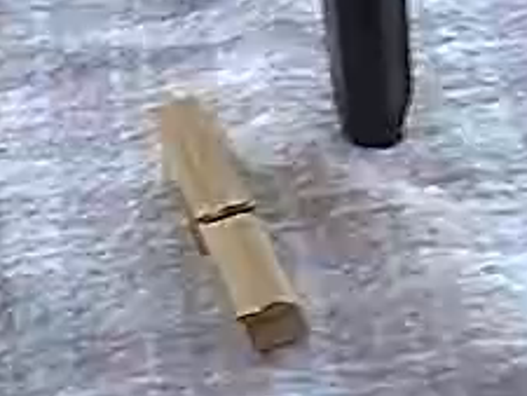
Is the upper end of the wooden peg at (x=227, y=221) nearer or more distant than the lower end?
more distant
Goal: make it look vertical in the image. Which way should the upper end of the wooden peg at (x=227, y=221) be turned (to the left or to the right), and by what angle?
turn it 24 degrees right
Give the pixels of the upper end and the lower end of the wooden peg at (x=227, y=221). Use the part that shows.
(x=168, y=96) and (x=282, y=349)
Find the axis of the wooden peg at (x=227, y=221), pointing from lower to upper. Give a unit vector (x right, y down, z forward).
(-0.30, -0.69, 0.66)
